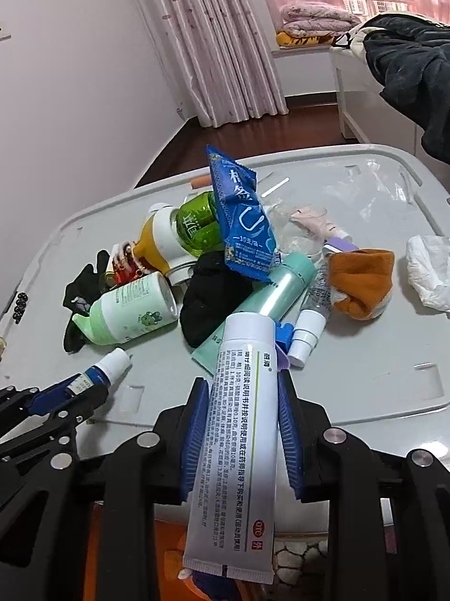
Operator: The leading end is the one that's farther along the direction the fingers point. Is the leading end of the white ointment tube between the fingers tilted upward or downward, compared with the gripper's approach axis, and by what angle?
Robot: Upward by 35°.
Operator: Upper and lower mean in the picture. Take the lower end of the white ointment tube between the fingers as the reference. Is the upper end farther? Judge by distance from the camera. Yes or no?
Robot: Yes.
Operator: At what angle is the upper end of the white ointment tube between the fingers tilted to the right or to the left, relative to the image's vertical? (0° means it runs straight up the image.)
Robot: To the right by 5°.
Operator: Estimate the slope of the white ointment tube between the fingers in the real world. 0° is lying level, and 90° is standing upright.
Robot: 5°.
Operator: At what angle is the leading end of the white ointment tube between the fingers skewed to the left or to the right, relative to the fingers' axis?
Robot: To the right by 5°.
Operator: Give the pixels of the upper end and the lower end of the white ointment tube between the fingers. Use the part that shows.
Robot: (x=250, y=312) and (x=228, y=581)
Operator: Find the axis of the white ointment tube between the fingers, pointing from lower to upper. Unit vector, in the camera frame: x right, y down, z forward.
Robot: x=0.11, y=-0.73, z=0.67
